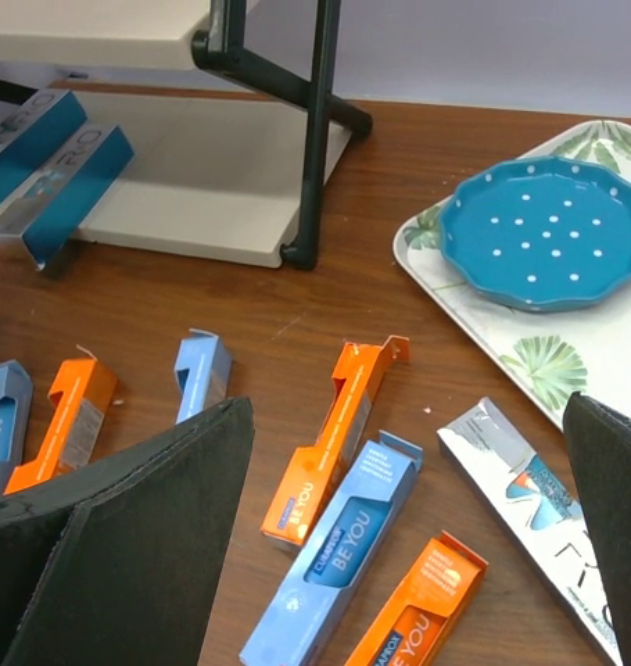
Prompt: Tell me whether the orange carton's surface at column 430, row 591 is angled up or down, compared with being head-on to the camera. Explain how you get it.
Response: Normal (right, down, forward): x=-0.24, y=-0.56, z=-0.79
Result: Up.

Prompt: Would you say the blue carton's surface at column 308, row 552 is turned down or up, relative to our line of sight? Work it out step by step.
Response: Normal (right, down, forward): x=-0.22, y=-0.57, z=-0.79
Result: Up.

